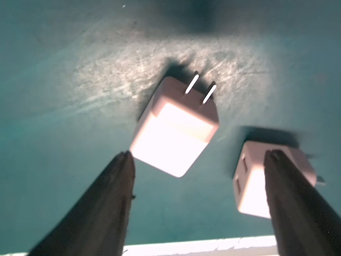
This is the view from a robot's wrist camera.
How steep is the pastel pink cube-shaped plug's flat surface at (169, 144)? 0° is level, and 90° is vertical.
4 deg
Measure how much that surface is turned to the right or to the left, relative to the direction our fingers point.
Right by 1 deg
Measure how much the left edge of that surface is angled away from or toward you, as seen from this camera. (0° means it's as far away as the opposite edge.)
Away by 5 deg
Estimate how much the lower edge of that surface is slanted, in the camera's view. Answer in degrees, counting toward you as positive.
-42
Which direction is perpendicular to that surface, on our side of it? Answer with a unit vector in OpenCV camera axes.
x=-0.06, y=0.62, z=-0.78
